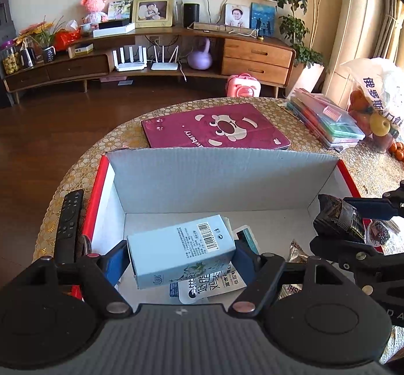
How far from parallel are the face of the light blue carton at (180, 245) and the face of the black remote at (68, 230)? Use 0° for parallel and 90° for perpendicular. 14°.
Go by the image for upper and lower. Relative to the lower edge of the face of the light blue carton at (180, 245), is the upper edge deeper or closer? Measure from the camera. Deeper.
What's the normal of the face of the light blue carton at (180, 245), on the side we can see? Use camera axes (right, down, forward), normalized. [0.16, -0.68, -0.71]
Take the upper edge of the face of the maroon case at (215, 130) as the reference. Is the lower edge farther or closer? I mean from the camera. Closer.
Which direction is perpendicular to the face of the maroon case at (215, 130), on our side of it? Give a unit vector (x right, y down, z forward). [0.07, -0.62, -0.78]
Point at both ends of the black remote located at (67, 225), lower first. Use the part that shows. (63, 264) and (74, 187)
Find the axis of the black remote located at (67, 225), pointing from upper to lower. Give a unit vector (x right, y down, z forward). [0.24, 0.72, -0.65]
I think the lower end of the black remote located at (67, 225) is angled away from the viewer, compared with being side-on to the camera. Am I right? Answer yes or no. No.
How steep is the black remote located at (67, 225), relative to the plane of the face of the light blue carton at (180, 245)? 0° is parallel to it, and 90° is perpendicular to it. 0°.
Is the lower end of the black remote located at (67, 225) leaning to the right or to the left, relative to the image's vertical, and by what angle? 8° to the left.
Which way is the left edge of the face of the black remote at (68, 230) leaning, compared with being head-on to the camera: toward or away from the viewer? Away from the viewer.
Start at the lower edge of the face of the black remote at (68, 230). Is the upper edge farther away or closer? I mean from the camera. Farther away.
